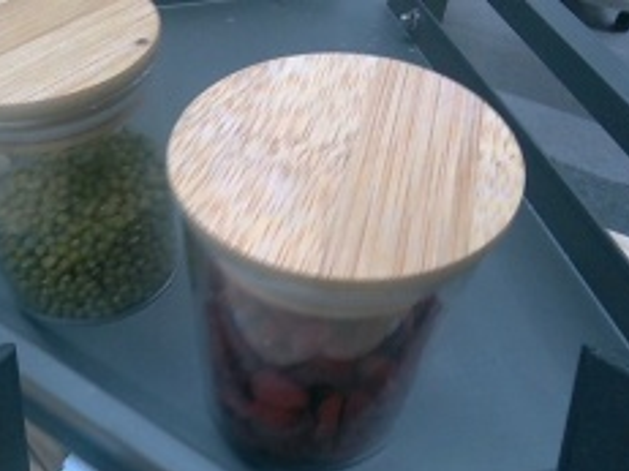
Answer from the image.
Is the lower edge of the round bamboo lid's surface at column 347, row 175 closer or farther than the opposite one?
Closer
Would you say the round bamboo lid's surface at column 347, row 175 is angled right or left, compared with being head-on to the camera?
Right
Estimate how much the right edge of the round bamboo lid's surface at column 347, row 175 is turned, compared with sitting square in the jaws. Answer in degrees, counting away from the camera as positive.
-2
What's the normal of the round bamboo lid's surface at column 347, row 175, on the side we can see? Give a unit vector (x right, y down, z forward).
x=0.07, y=-0.69, z=-0.72
